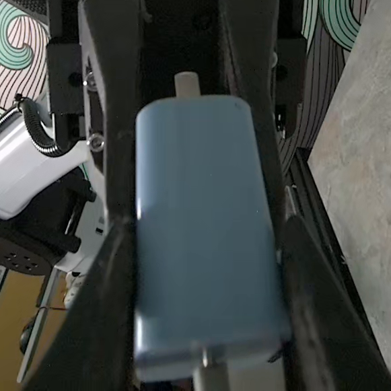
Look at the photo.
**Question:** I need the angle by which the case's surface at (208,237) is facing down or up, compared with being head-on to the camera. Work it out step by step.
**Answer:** Normal (right, down, forward): (0.05, -0.32, -0.95)
Result: 15 degrees up

